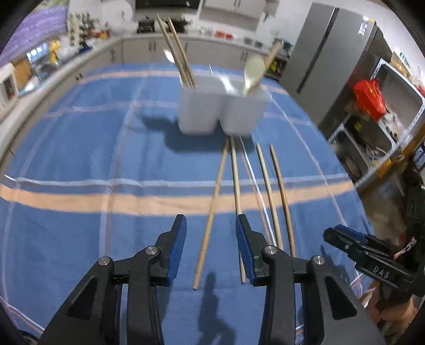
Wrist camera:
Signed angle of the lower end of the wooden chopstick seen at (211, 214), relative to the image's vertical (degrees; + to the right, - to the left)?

-12

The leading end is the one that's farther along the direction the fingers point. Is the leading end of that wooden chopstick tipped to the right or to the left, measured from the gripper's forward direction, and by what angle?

14 degrees right

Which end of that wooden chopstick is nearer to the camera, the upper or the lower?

lower

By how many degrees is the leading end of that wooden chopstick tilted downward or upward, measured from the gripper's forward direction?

38 degrees up

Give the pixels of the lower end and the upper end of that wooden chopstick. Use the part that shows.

(194, 289) and (227, 138)

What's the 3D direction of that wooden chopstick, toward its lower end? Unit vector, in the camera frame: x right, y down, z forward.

[-0.19, 0.77, -0.61]

